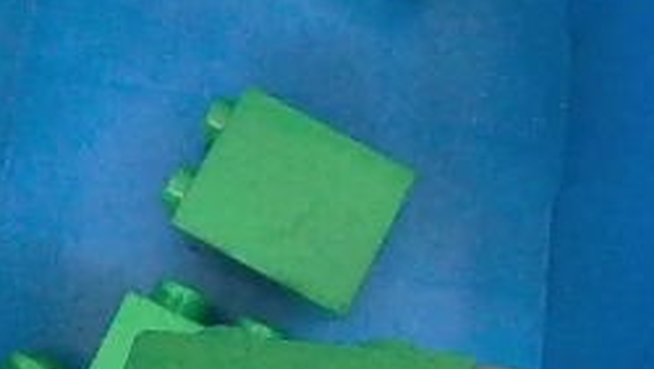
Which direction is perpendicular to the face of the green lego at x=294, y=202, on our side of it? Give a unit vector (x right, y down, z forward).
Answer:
(0.07, -0.23, -0.97)
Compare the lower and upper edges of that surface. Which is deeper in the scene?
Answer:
The upper edge
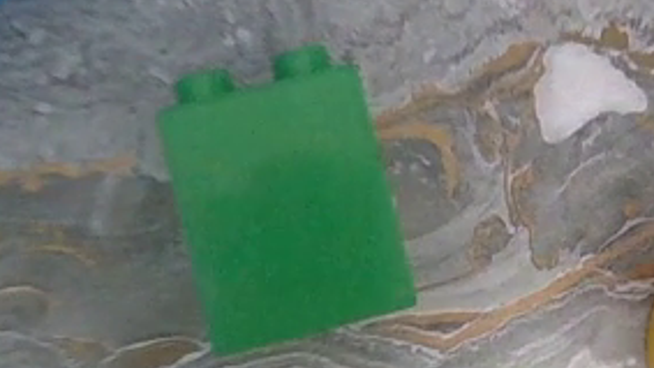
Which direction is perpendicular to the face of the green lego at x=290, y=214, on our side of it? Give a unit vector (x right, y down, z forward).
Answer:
(0.01, -0.02, -1.00)
